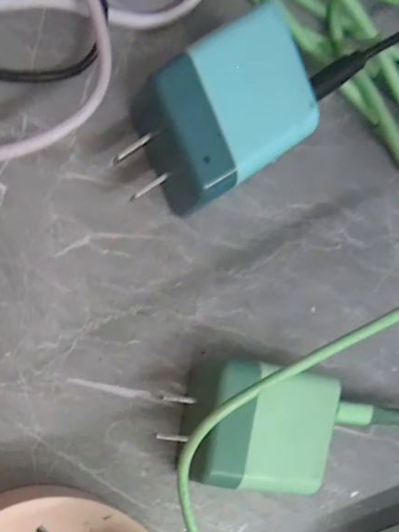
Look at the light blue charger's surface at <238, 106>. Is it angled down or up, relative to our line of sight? up
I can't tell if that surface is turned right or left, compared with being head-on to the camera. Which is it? right
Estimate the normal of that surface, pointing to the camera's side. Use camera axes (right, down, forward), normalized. (0.38, -0.16, -0.91)
